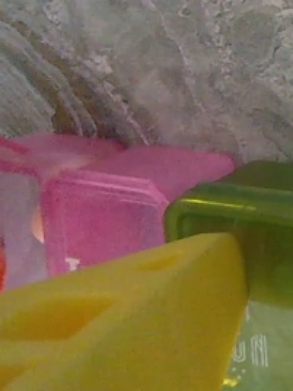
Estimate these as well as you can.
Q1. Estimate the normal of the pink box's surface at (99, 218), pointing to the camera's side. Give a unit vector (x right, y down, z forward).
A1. x=-0.65, y=0.32, z=-0.69

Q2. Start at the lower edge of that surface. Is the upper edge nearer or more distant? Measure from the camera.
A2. Nearer

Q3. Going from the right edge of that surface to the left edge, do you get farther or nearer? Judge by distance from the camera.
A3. Farther

